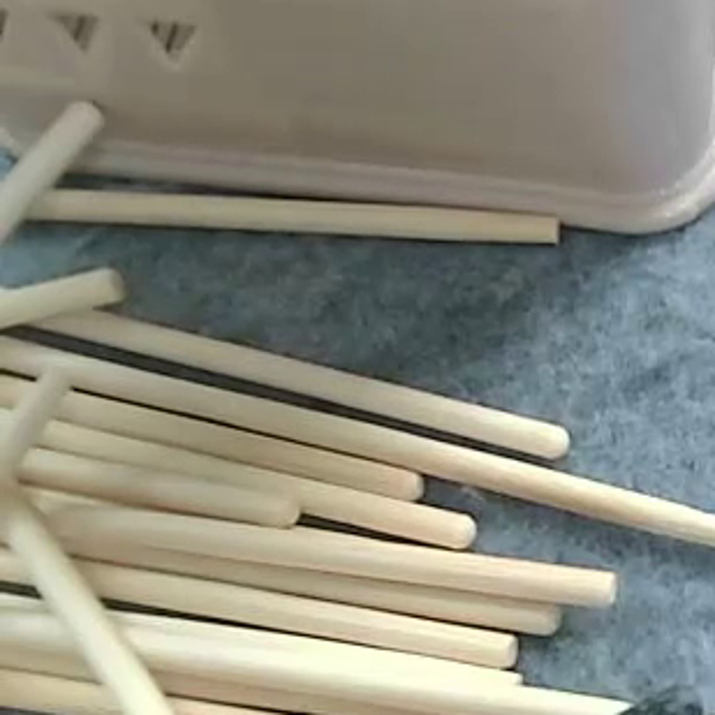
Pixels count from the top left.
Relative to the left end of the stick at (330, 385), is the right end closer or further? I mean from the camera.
Closer.
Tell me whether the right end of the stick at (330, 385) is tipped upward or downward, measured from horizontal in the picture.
Down.
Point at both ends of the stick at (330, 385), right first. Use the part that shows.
(568, 446) and (45, 312)
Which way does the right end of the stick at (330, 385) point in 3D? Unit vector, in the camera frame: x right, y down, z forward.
(0.85, 0.20, -0.49)
